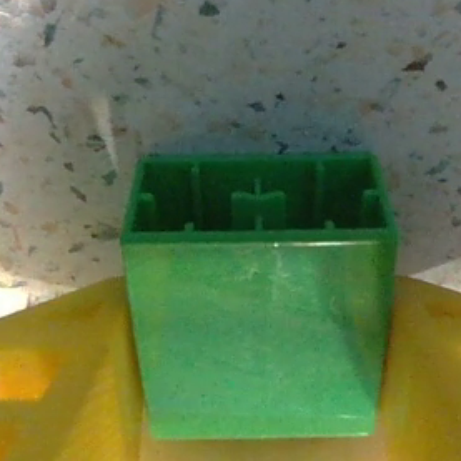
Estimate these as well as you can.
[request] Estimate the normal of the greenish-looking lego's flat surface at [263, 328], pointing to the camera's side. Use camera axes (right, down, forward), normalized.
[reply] [-0.01, 0.62, -0.78]
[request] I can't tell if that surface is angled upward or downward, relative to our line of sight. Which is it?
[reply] Down
